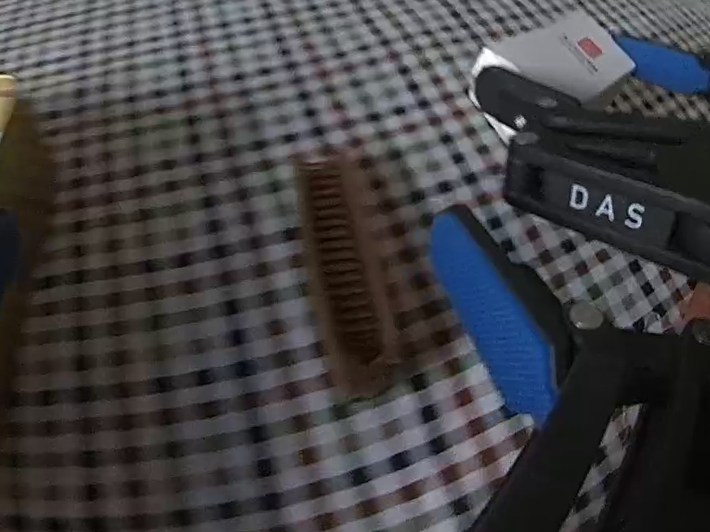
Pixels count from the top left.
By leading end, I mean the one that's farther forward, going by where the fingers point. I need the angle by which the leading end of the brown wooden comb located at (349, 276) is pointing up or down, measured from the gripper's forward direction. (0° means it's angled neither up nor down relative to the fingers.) up by 29°
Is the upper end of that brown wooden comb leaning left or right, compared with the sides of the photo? left
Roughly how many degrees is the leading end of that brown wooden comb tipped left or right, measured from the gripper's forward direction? left by 3°
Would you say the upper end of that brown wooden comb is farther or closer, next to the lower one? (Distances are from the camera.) farther
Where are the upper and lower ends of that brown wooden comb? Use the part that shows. (323, 152) and (371, 398)
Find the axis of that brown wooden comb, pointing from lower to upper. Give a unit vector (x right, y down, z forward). [-0.20, -0.91, 0.35]
